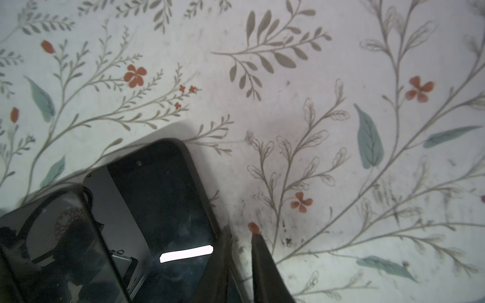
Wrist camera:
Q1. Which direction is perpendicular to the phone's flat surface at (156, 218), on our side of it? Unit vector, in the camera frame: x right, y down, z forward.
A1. (-0.08, 0.11, -0.99)

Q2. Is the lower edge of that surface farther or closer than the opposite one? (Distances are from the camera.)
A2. Farther

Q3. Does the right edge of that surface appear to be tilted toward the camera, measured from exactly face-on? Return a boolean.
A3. True

